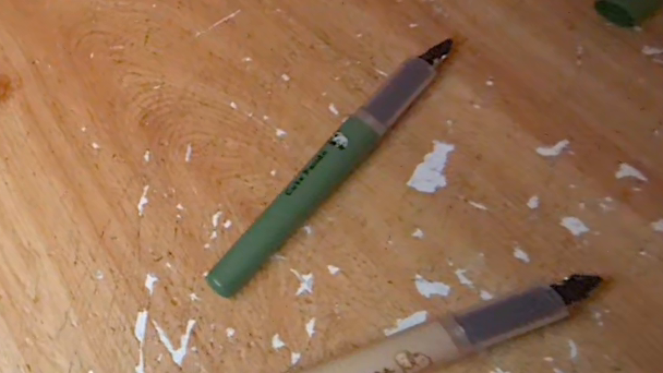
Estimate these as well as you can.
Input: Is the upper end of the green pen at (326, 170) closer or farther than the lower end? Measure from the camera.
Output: Farther.
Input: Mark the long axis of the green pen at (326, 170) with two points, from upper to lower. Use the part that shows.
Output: (449, 38) and (214, 291)
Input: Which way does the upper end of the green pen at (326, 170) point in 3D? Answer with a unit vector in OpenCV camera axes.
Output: [0.63, -0.74, 0.23]
